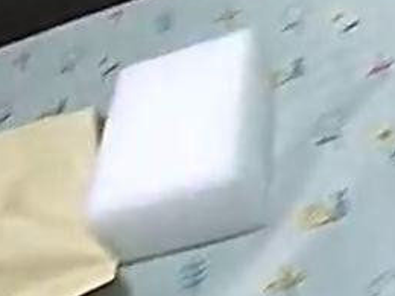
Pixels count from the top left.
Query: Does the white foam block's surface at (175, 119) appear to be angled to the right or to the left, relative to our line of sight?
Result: Left
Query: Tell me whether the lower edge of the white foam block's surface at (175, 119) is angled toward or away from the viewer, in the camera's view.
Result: Toward
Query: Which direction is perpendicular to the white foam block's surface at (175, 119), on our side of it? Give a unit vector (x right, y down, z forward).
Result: (-0.41, -0.69, -0.59)
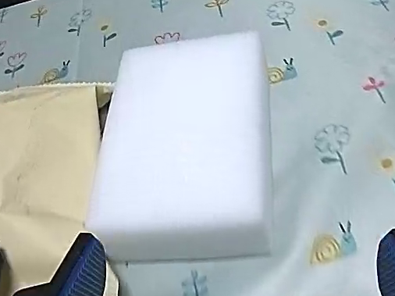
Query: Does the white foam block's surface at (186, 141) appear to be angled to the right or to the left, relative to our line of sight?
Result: Left
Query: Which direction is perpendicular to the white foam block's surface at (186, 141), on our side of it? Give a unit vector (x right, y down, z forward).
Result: (-0.26, -0.55, -0.79)
